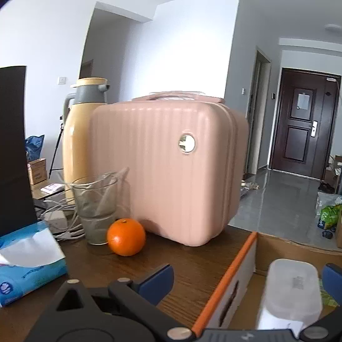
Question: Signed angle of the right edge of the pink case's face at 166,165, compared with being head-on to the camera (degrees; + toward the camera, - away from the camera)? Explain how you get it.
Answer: Normal (right, down, forward): [-0.57, 0.20, -0.80]
Result: 37

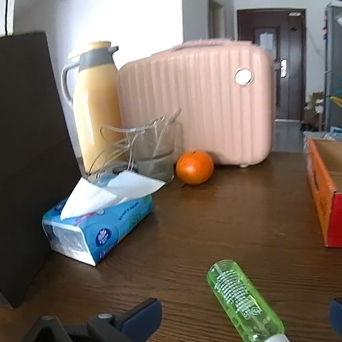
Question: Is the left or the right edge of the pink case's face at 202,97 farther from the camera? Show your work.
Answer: Normal (right, down, forward): [-0.37, 0.39, -0.84]
Result: left

